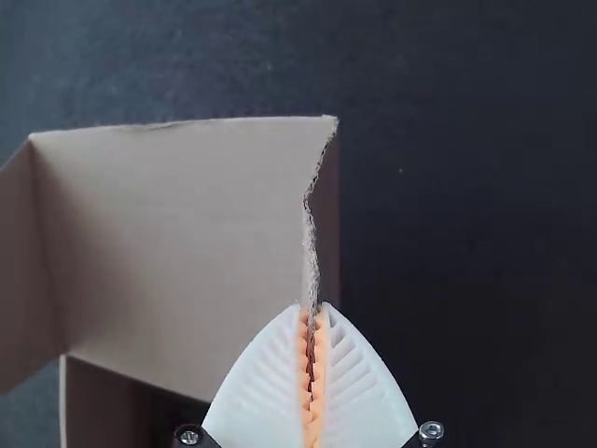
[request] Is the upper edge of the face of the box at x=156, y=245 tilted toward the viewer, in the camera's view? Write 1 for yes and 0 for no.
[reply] 1
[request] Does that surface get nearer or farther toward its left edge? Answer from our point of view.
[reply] Farther
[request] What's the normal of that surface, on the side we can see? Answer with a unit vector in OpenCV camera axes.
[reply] x=-0.35, y=0.23, z=-0.91
